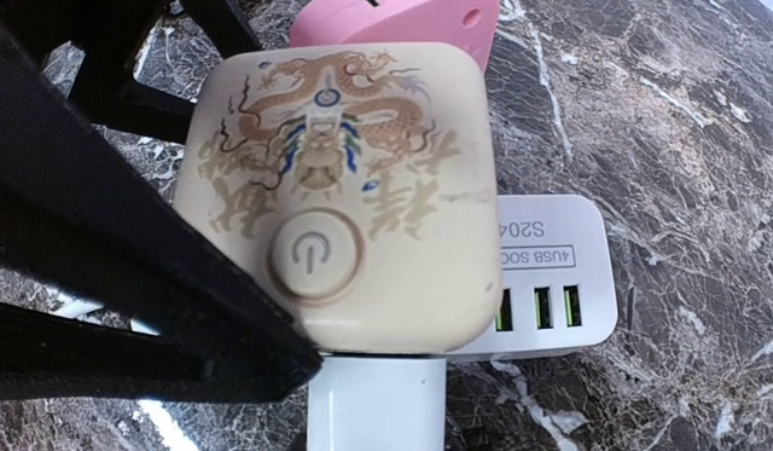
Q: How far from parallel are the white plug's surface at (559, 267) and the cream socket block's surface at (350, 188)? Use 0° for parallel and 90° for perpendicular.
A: 3°
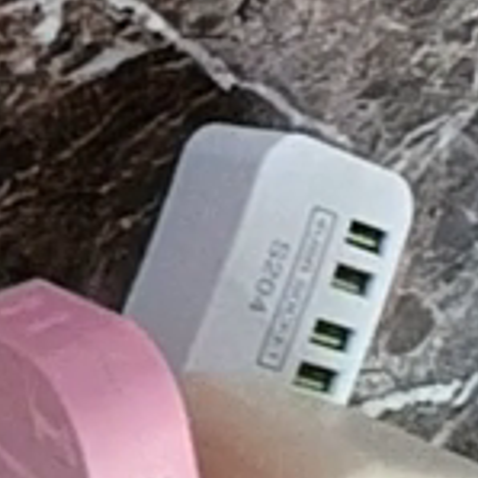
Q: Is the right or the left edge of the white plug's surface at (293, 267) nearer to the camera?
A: the left edge
